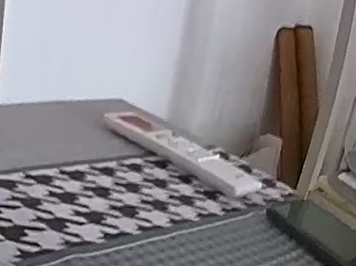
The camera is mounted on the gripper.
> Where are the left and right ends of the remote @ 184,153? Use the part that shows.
107,112 and 259,197
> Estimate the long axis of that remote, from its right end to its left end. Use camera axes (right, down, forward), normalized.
(-0.72, -0.35, 0.60)
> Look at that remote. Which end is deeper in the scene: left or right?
Left
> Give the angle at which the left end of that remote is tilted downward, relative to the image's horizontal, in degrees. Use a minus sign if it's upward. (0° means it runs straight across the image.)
-29
